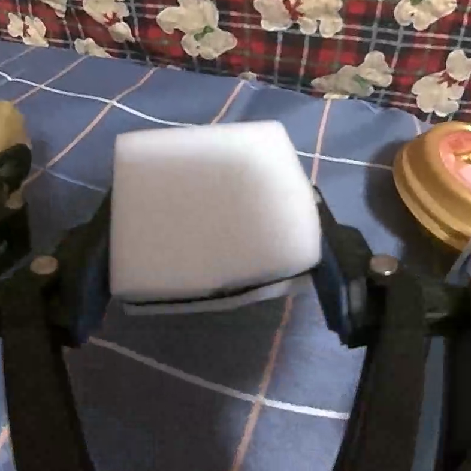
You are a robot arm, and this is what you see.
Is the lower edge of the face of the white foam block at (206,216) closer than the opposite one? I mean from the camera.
yes
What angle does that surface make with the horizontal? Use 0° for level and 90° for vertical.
14 deg
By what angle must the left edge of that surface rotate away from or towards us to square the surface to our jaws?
0 deg
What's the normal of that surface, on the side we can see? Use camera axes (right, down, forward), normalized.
(0.05, -0.42, -0.90)
